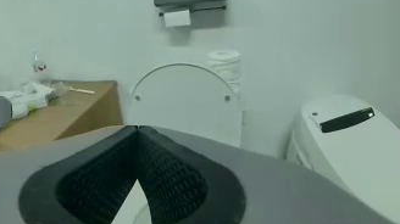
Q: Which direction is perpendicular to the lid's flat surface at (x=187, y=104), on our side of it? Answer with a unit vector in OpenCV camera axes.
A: x=-0.03, y=0.41, z=-0.91
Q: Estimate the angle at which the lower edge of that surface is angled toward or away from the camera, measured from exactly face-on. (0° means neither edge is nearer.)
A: 22 degrees away from the camera
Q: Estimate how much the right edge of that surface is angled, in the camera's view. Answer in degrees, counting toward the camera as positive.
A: 6
